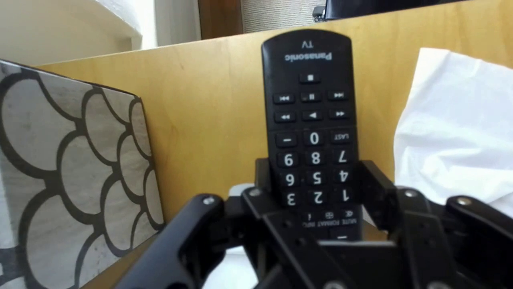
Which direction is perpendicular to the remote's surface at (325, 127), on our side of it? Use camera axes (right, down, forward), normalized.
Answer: [0.04, 0.01, -1.00]
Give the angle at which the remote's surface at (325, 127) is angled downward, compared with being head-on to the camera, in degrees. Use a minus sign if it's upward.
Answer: -3
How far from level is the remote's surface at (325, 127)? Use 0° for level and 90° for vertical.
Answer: 8°
